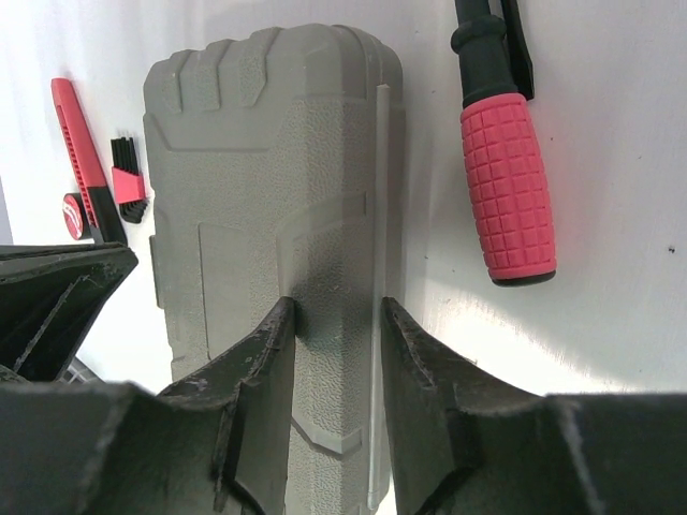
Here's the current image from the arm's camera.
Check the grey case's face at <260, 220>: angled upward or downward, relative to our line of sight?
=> Downward
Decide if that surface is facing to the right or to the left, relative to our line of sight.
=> To the left
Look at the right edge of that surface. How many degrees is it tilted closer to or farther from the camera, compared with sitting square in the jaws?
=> 37° closer to the camera
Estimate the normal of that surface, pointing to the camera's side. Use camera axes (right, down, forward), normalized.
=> x=-0.60, y=0.22, z=-0.77
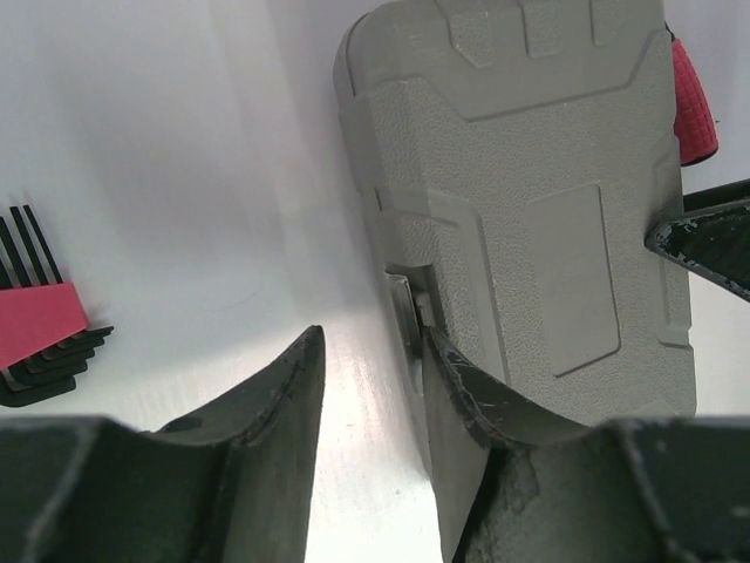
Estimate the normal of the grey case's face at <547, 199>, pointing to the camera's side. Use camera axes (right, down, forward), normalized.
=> x=0.32, y=0.13, z=-0.94
